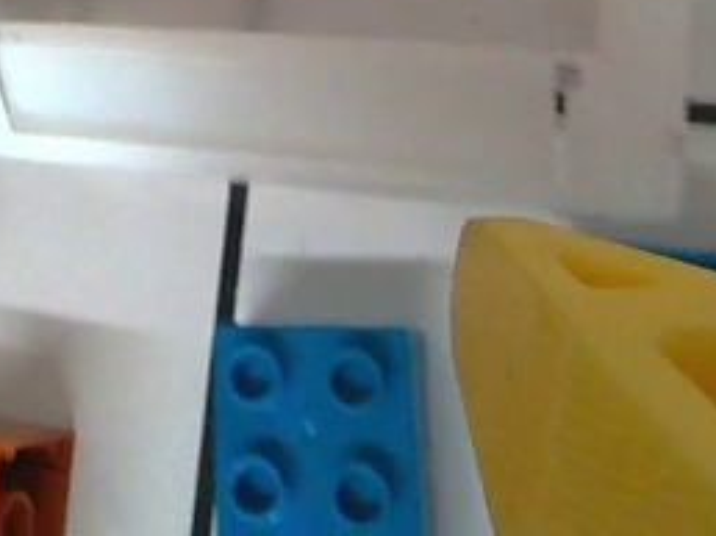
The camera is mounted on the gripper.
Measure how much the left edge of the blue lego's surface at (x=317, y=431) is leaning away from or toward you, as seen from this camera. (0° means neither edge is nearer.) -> 11° away
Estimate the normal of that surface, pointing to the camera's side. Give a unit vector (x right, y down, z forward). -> x=-0.16, y=-0.08, z=-0.98
